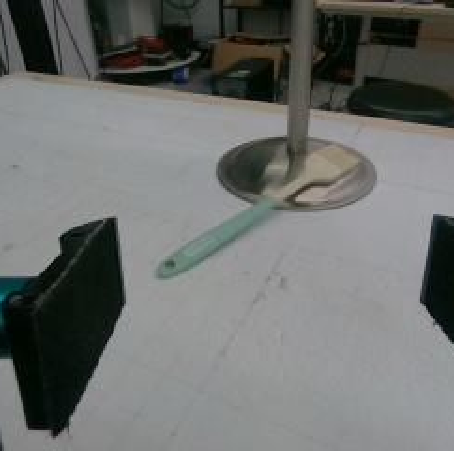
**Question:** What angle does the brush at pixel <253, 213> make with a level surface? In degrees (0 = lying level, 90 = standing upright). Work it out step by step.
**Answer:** Ends: left <159, 276>; right <351, 148>
Axis, right to left (right, down, forward): (-0.68, 0.45, -0.58)
Up: (-0.03, -0.83, -0.56)
Result: 1°.

